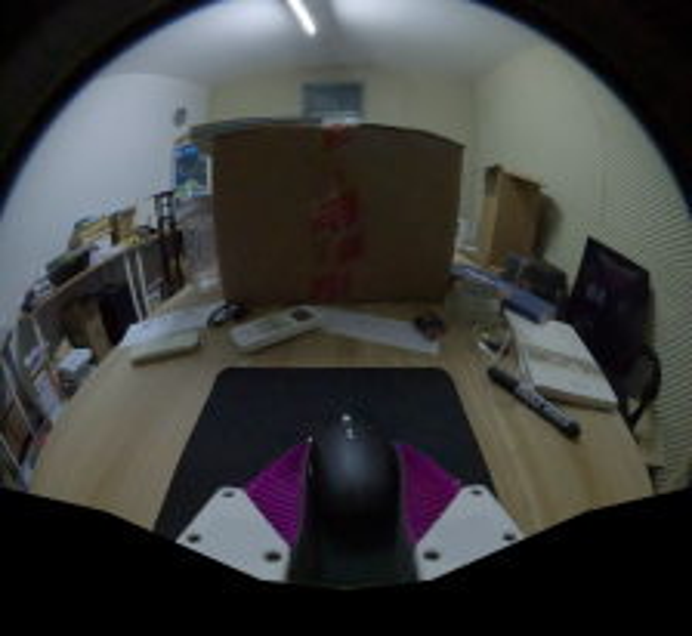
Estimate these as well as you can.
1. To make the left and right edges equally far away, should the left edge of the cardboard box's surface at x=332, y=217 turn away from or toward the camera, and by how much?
turn it away from the camera by 1 deg
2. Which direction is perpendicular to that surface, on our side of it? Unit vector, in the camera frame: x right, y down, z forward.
x=0.07, y=0.46, z=-0.89
